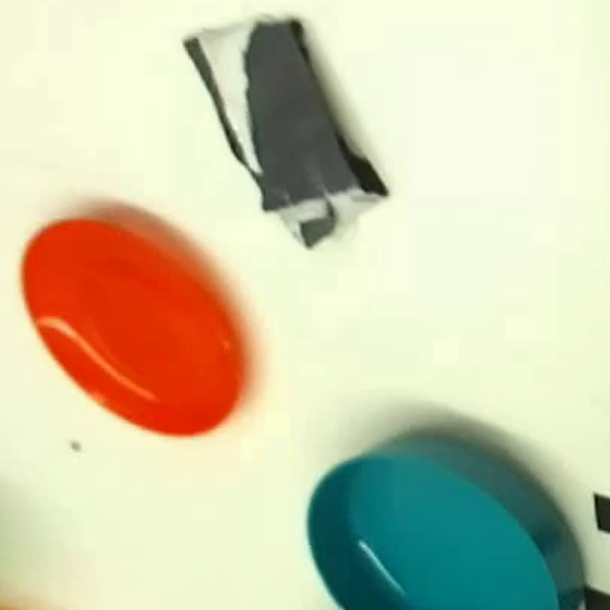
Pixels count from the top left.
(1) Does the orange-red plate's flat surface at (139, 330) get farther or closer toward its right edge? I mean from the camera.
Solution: closer
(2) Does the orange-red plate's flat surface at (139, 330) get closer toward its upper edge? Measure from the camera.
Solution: yes
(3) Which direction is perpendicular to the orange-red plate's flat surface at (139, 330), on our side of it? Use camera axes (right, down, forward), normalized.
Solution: x=-0.59, y=0.30, z=-0.75
